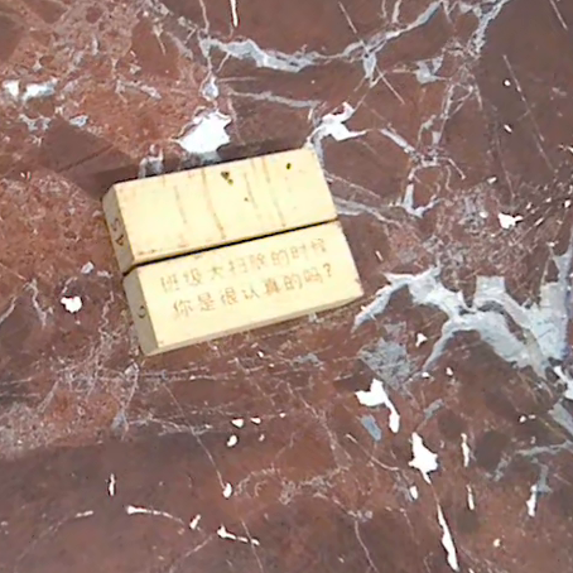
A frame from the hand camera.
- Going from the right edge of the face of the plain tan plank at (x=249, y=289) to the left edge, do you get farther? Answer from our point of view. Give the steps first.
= Normal (right, down, forward): x=0.47, y=-0.28, z=-0.84
Result: no
